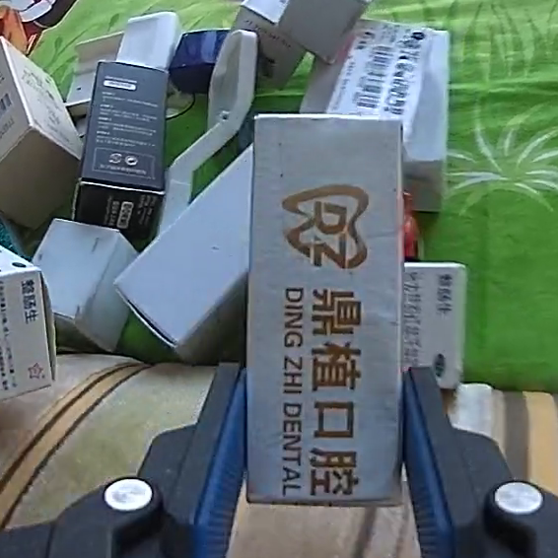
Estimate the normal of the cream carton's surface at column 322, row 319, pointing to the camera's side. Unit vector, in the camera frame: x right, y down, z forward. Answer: [-0.04, -0.08, -1.00]
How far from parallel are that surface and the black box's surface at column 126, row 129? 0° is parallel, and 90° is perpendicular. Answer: 36°
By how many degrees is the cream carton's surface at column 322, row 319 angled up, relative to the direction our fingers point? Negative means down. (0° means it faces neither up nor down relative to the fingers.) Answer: 25
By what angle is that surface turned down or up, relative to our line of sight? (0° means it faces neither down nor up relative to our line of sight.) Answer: 1° up
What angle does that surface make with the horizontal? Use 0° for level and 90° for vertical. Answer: 28°
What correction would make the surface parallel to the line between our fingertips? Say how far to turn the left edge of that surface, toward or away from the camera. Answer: turn it 2° away from the camera
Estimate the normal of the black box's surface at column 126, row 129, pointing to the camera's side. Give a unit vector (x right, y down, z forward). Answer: [0.35, -0.52, -0.78]
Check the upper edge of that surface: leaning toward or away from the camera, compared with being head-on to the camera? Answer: away
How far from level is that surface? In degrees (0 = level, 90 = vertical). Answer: 34°
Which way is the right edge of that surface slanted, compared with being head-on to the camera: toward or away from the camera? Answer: away
